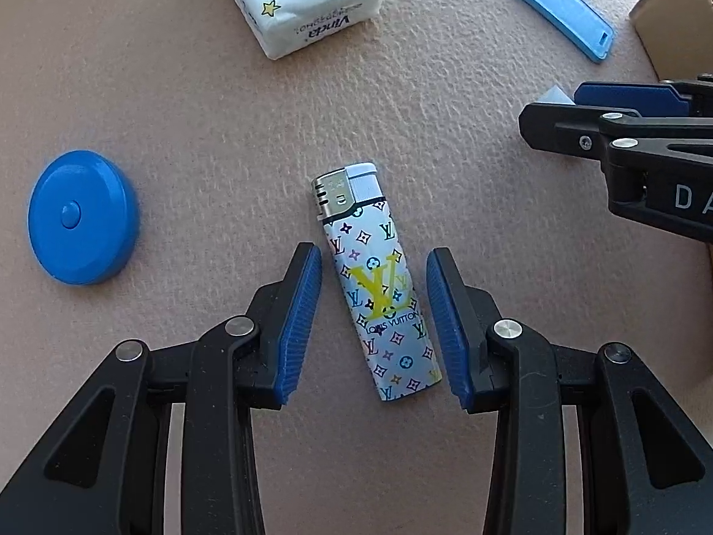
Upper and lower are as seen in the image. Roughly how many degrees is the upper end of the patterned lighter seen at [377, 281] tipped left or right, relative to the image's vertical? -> left by 17 degrees
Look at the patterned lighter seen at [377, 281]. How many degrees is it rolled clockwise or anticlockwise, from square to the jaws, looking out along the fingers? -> anticlockwise by 19 degrees
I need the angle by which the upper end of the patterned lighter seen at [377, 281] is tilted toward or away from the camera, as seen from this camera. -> toward by 4 degrees
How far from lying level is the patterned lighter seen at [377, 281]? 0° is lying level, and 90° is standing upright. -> 1 degree
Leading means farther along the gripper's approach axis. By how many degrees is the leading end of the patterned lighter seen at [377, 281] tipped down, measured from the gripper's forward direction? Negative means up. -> -59
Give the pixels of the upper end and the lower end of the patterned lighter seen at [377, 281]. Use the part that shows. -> [344, 167] and [412, 394]
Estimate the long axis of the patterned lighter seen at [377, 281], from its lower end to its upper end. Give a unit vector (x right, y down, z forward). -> x=-0.28, y=-0.96, z=-0.02
